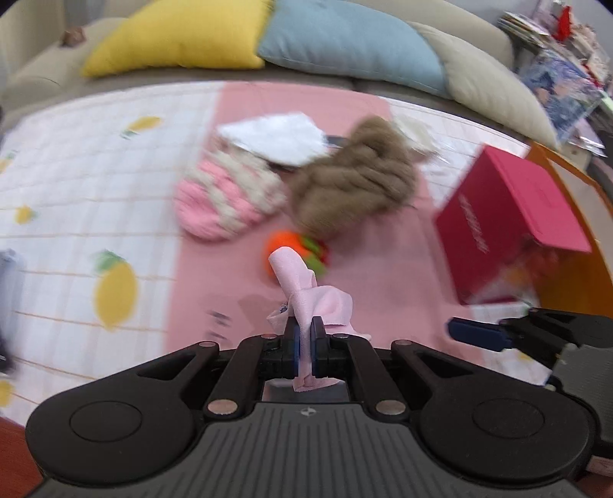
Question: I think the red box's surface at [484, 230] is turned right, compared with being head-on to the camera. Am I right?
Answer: nope

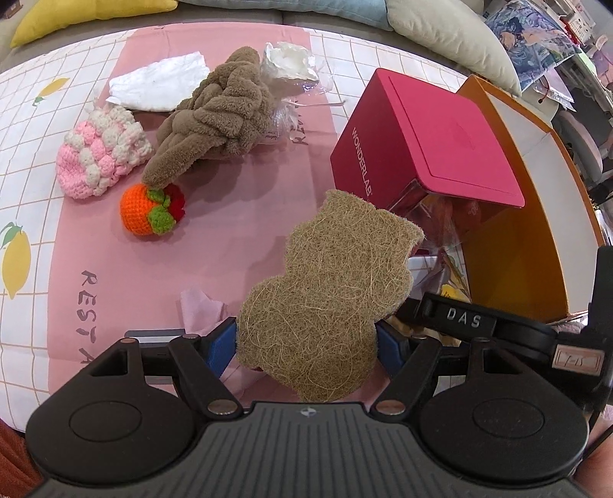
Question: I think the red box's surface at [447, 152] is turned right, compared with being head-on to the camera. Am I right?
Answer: yep

